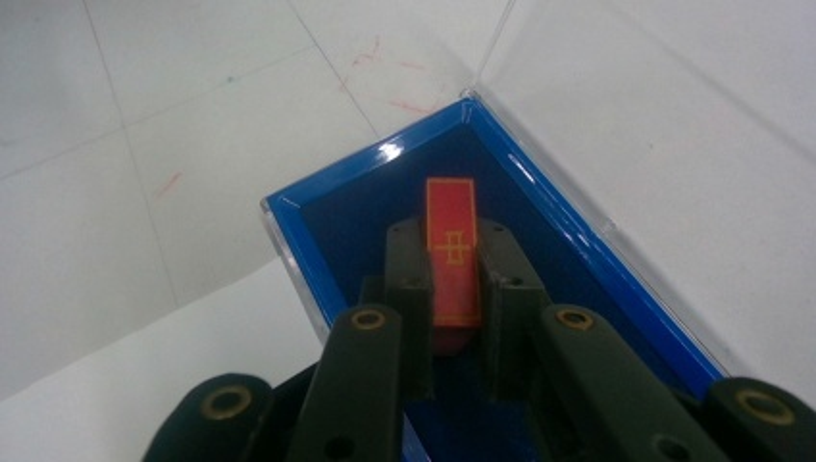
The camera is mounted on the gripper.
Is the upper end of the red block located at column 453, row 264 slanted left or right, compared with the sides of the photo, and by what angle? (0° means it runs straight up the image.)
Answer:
Left by 4 degrees.
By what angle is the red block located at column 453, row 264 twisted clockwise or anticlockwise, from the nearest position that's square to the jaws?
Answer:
Anticlockwise by 2 degrees.
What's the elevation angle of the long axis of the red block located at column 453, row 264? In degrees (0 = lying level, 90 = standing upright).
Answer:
1 degree.
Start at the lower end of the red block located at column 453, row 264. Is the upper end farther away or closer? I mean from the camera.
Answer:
Farther away.
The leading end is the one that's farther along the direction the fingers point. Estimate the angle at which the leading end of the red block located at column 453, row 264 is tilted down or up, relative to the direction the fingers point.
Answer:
Up by 47 degrees.
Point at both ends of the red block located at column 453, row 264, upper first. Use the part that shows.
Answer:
column 447, row 177 and column 460, row 355
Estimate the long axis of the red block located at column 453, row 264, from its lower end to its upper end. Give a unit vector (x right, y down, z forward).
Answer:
[-0.02, -0.91, 0.42]
